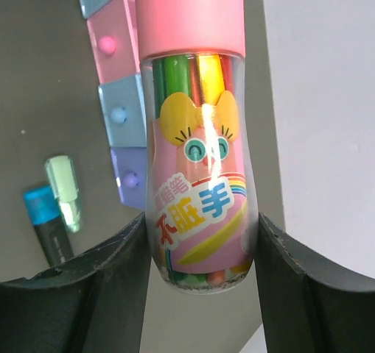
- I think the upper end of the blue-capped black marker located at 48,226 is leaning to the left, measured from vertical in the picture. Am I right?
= yep
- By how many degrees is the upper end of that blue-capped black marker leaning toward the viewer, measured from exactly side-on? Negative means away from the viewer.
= 18
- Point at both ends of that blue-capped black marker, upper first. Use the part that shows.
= 35,188 and 62,263
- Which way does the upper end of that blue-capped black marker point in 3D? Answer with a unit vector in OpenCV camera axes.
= x=-0.18, y=-0.95, z=-0.26
